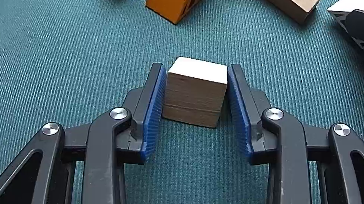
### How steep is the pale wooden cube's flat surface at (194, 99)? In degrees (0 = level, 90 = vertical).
49°

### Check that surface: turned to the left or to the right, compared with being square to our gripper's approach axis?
To the left

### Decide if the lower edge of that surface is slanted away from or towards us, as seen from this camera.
Away from us

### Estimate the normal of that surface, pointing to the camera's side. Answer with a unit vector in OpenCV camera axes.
(-0.19, 0.52, -0.83)

